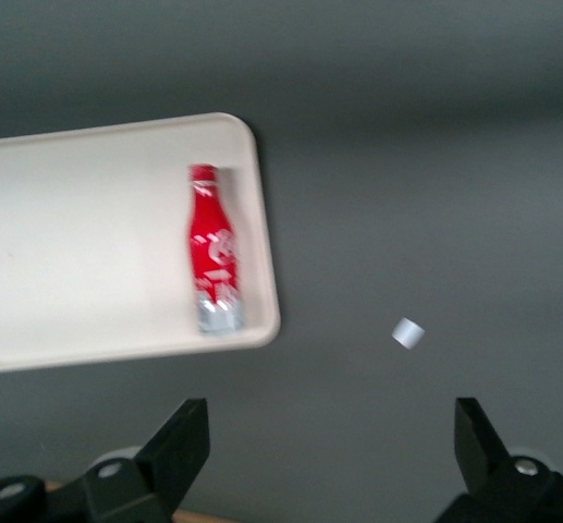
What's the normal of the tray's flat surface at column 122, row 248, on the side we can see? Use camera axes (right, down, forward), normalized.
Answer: [-0.15, 0.14, -0.98]
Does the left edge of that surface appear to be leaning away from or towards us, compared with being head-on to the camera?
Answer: away
